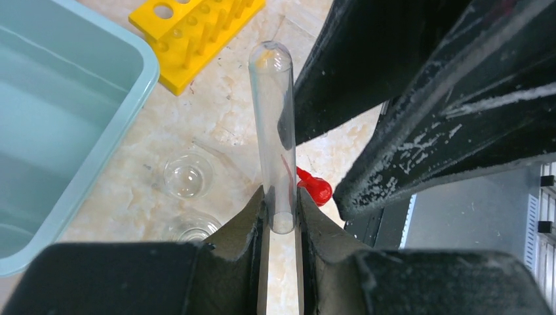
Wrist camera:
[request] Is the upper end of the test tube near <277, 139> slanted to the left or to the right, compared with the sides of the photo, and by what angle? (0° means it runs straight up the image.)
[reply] 5 degrees to the left
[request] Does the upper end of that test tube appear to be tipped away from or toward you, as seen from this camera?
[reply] toward me
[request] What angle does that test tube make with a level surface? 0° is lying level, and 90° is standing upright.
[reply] 45 degrees
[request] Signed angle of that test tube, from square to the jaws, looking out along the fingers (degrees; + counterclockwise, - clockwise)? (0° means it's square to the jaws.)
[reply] 3
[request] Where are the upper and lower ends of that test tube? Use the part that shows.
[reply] <268, 41> and <285, 233>
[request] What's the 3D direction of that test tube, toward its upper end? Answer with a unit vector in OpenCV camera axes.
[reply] (-0.07, -0.77, -0.64)
